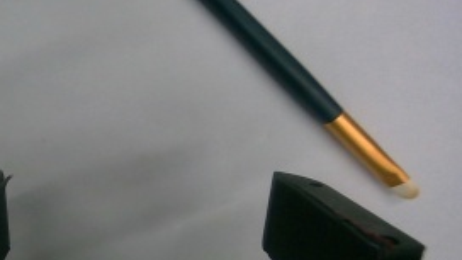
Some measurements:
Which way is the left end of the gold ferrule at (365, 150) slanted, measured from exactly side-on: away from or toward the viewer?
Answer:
toward
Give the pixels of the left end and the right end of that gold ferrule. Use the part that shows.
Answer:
(333, 118) and (400, 184)
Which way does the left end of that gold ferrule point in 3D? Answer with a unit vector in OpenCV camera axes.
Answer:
(-0.69, -0.65, -0.32)
